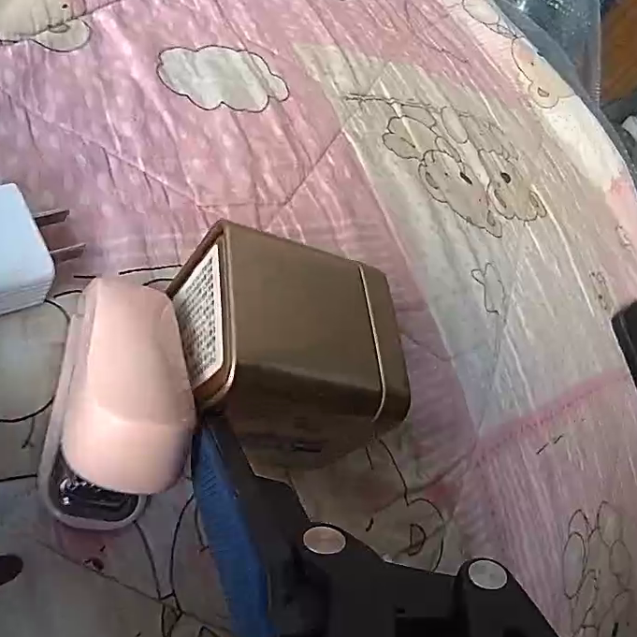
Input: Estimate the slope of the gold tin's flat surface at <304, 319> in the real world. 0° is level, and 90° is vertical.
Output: 3 degrees.
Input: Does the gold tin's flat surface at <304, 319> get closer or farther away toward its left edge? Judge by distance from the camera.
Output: Closer.
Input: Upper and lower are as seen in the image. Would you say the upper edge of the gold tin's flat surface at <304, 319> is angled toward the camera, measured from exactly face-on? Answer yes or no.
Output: No.
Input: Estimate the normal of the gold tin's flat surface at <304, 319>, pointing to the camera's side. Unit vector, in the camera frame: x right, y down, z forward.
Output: (0.55, -0.47, -0.70)
